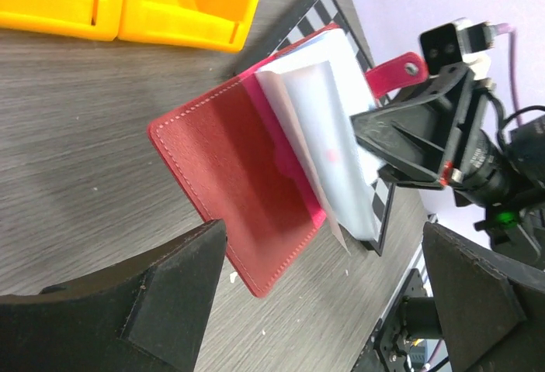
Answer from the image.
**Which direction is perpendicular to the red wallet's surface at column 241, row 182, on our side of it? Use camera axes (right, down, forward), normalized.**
x=0.65, y=0.01, z=-0.76

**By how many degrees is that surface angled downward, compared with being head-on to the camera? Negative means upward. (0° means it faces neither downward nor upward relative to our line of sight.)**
0

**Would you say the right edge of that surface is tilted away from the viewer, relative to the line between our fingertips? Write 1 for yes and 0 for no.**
1

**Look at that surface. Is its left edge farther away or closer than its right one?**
closer

